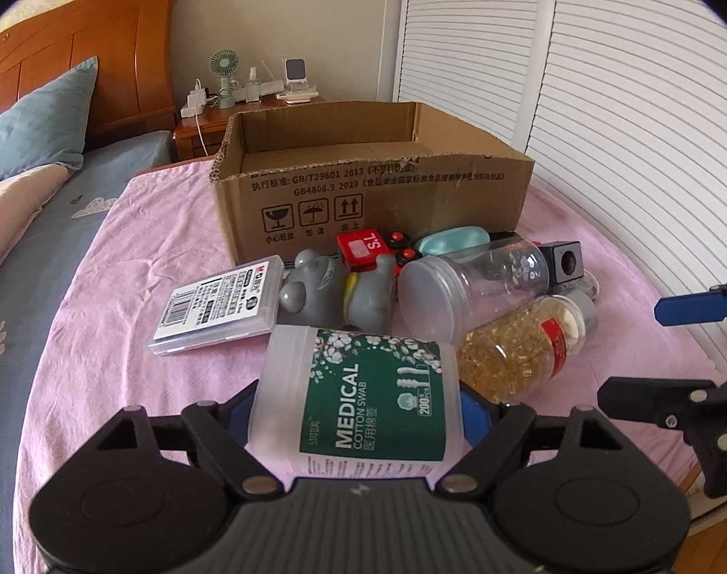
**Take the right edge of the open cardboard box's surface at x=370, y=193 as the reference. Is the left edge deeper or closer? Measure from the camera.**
Closer

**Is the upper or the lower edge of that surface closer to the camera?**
The upper edge

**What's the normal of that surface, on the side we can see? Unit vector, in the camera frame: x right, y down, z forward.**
x=0.30, y=0.64, z=-0.70

